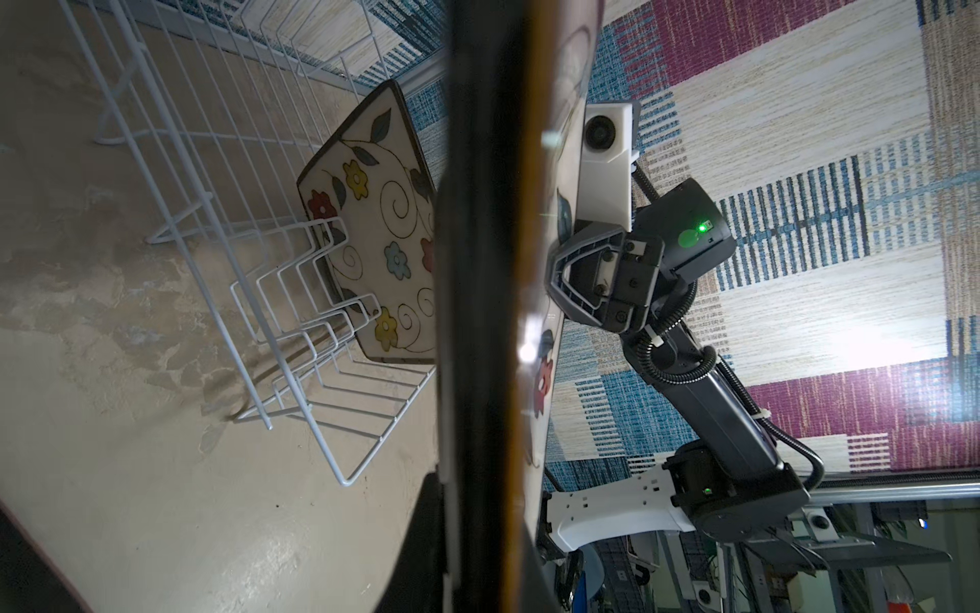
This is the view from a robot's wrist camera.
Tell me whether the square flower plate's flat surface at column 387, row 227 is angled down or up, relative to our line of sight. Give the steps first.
Normal (right, down, forward): [-0.62, 0.38, -0.69]
Result: down

